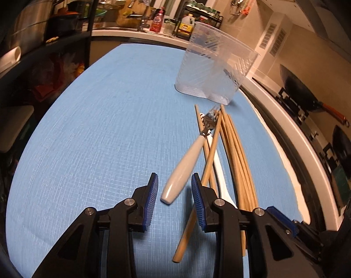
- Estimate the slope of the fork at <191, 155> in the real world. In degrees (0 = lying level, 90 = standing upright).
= 0°
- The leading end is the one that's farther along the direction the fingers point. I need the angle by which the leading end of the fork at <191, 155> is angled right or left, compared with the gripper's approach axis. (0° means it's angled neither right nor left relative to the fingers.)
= 28° right
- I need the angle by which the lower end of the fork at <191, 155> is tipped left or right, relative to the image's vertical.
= 28° left
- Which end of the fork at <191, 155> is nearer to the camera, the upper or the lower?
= lower
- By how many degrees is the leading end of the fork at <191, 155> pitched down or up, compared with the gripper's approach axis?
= 25° up
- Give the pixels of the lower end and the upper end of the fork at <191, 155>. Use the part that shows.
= <164, 203> and <216, 106>
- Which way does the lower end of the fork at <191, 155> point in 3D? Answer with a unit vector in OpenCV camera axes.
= [-0.43, 0.56, -0.70]
